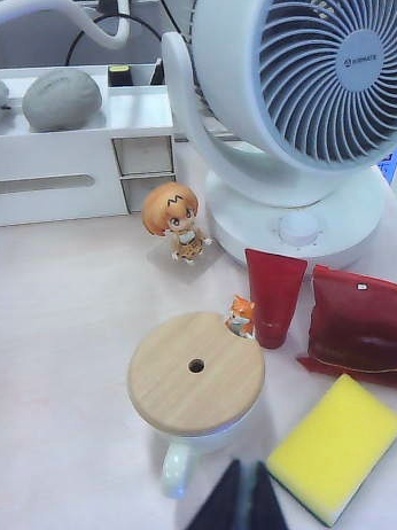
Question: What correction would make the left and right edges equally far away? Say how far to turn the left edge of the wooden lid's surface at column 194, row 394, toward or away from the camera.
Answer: turn it 5 degrees toward the camera

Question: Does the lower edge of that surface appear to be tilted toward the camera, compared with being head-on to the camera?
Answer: yes

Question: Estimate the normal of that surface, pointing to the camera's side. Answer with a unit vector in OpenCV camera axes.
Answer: (-0.06, -0.63, -0.78)

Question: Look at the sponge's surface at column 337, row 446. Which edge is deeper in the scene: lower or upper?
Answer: upper

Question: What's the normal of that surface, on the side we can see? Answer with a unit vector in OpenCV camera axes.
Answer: (-0.05, -0.62, -0.78)

